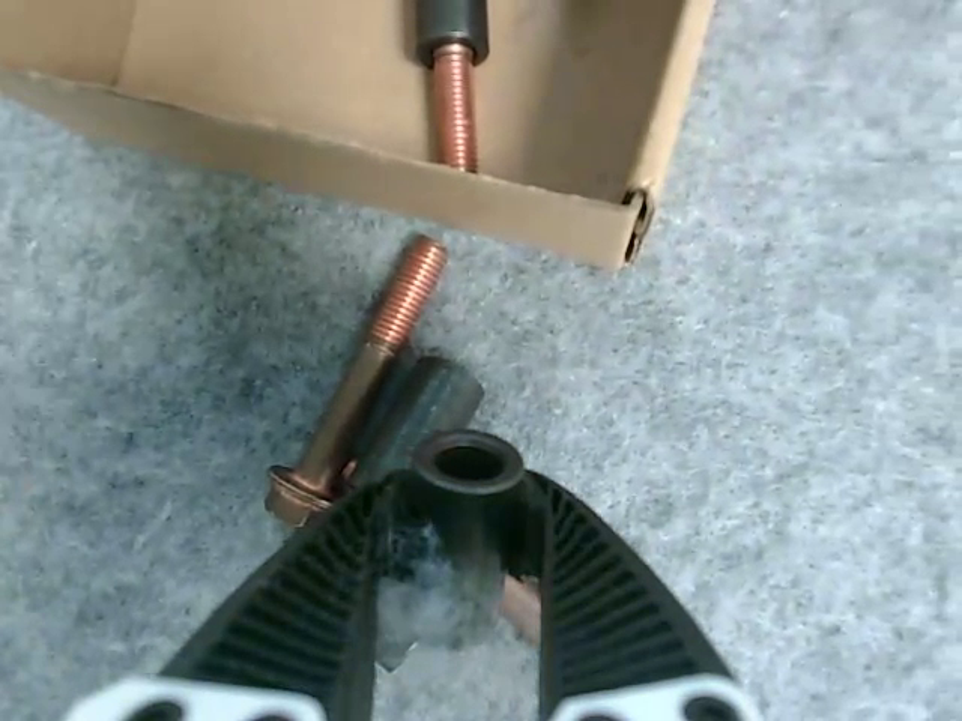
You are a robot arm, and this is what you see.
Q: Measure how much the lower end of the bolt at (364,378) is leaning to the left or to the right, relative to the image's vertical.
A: to the left by 27°
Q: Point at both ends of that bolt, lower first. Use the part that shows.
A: (291,525) and (434,240)
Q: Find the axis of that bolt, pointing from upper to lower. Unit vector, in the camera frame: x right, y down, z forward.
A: (-0.43, 0.90, -0.09)
